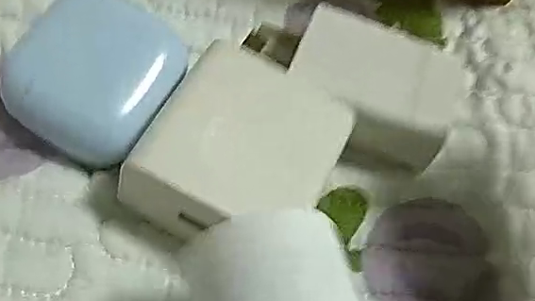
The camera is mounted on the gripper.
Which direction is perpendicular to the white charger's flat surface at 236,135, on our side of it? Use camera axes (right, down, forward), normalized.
[0.24, -0.46, -0.85]
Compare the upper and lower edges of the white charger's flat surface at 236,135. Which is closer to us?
Lower.
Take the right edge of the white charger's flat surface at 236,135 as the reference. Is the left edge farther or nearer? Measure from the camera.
Nearer.
